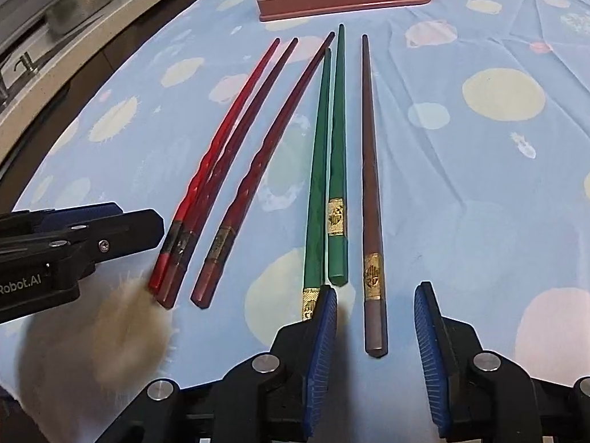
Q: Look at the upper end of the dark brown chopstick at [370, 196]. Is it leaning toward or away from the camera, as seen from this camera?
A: away from the camera
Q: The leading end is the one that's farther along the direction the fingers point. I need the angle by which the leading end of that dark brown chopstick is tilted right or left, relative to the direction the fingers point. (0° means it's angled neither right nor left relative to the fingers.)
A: 3 degrees left
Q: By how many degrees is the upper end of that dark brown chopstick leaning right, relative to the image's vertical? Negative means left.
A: -2
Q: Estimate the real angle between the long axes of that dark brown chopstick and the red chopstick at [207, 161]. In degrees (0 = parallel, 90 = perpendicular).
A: 7 degrees
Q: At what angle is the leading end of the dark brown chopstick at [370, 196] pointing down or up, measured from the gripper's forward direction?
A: 37 degrees up
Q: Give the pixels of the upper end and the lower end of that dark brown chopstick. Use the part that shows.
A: [365, 35] and [376, 357]
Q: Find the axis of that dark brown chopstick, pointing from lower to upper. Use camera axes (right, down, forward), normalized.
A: x=0.10, y=-0.81, z=0.58
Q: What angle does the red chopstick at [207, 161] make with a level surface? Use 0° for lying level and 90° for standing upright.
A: 0 degrees
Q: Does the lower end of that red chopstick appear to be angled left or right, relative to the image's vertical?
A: left
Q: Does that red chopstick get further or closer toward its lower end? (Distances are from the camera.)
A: closer
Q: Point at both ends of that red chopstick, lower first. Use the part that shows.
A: [151, 292] and [279, 39]
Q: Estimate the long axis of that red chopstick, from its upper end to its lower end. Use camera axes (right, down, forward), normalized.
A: x=-0.22, y=0.82, z=-0.53
